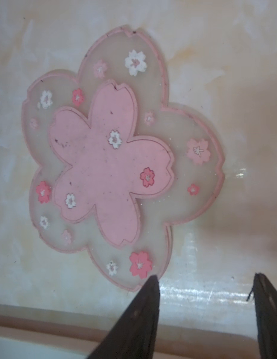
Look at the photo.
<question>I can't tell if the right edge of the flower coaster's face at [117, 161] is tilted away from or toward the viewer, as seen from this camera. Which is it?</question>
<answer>Toward</answer>
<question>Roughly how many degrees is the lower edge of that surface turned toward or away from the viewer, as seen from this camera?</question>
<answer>4° away</answer>
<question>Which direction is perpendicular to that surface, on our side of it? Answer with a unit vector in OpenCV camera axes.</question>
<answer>x=-0.55, y=0.12, z=-0.83</answer>
